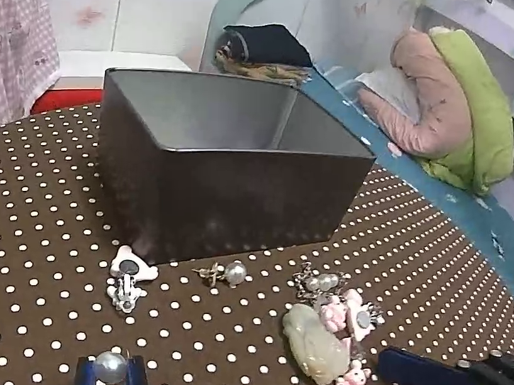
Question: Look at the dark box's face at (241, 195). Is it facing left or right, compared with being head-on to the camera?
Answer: Right.

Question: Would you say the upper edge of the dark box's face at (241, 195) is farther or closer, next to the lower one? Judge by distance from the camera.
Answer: Closer.

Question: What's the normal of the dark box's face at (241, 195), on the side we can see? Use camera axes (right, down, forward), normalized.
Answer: x=0.48, y=0.62, z=-0.62

